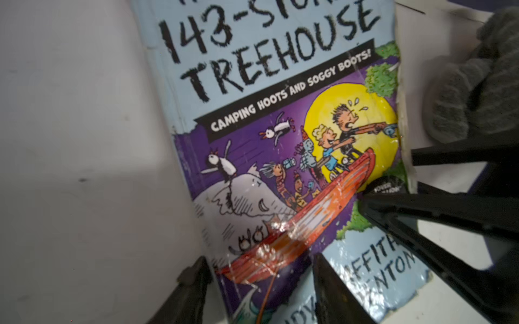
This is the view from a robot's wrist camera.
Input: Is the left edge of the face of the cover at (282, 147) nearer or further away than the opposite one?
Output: nearer
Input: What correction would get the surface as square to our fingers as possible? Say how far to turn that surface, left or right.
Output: turn it 19 degrees left
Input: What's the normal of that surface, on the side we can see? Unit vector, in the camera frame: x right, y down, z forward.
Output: [0.29, 0.02, -0.96]
